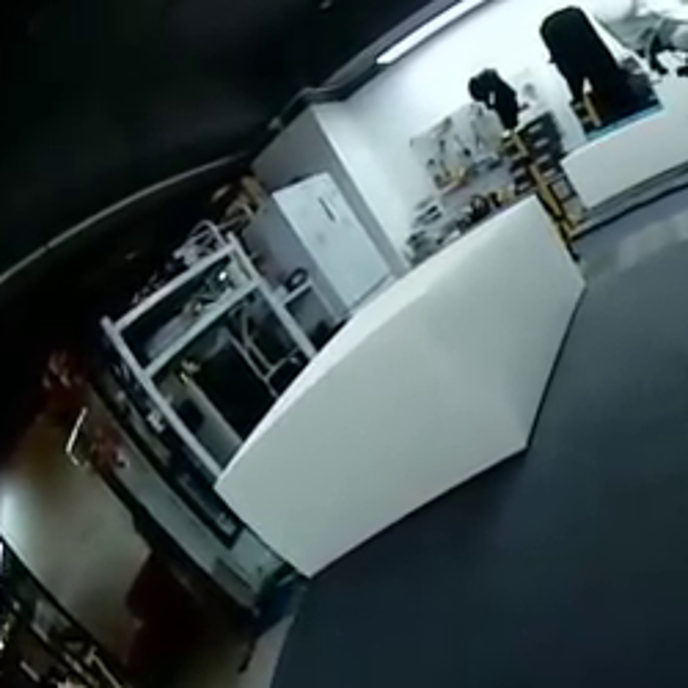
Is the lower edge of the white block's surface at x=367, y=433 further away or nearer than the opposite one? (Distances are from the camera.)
further away

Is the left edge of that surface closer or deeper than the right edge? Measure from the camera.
deeper

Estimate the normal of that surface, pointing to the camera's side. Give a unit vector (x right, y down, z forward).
[-0.44, 0.39, -0.81]

